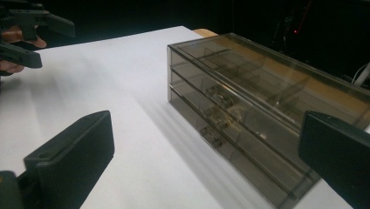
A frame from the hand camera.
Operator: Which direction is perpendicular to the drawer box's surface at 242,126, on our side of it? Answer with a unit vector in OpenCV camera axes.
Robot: (-0.81, 0.32, -0.49)
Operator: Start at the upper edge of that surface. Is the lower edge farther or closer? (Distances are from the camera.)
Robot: farther
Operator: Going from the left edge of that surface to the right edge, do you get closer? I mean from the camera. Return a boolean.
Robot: true
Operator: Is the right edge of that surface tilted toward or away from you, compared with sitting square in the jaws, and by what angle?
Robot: 54 degrees toward
